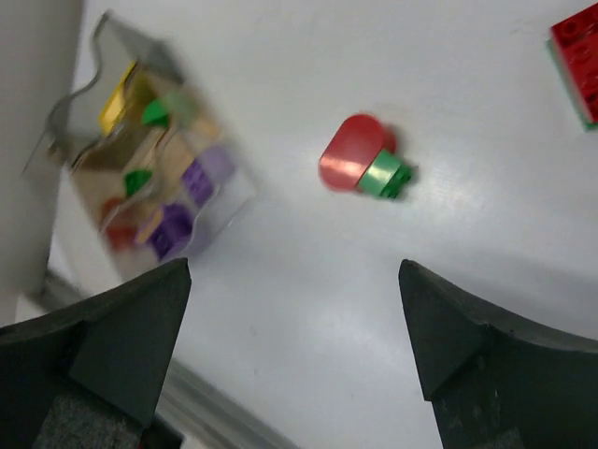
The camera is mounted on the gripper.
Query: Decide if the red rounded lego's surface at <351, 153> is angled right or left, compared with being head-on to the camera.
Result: Left
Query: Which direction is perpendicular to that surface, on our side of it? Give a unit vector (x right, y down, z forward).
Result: x=-0.51, y=0.02, z=-0.86
